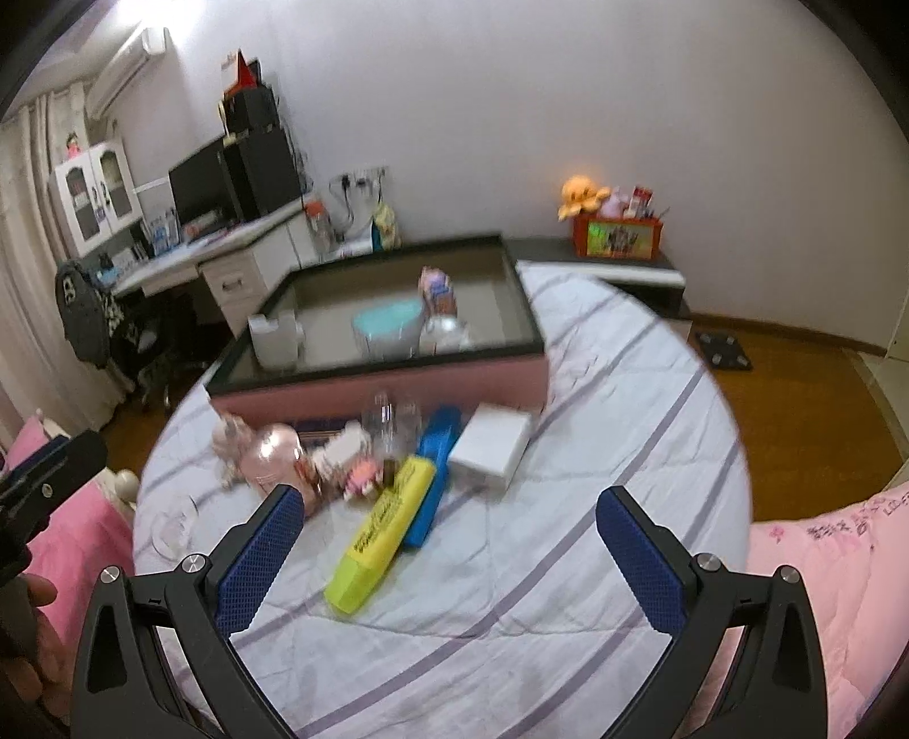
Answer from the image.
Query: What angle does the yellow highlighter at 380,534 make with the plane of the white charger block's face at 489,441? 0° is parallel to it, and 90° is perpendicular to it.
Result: 6°
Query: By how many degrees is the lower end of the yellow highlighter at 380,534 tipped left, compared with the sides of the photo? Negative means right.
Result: 31
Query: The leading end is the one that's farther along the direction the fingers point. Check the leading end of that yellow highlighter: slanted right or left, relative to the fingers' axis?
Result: right
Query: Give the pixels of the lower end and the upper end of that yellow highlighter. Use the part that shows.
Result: 336,608 and 425,458
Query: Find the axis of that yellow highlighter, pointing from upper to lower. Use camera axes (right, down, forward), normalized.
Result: (-0.43, 0.69, -0.58)
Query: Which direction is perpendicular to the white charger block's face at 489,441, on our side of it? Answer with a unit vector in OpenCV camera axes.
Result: (-0.12, -0.76, -0.64)
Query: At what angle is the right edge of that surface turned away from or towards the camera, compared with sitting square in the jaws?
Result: towards the camera by 8°
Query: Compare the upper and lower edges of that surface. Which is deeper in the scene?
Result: the upper edge
